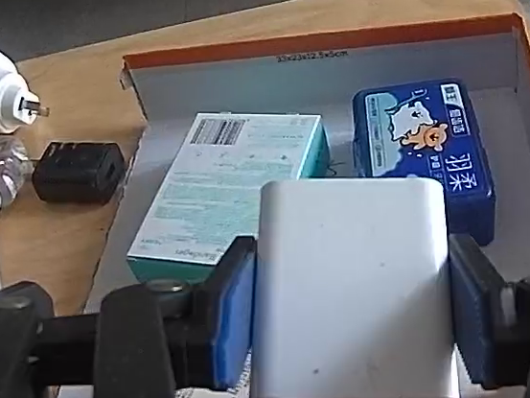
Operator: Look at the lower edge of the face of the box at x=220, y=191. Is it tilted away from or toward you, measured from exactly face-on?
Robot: Toward me.
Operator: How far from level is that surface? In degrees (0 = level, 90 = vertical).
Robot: 2°.
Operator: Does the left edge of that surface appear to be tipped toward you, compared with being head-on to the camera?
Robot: Nope.
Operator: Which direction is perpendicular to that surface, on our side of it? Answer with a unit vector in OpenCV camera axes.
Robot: (-0.25, -0.67, -0.70)
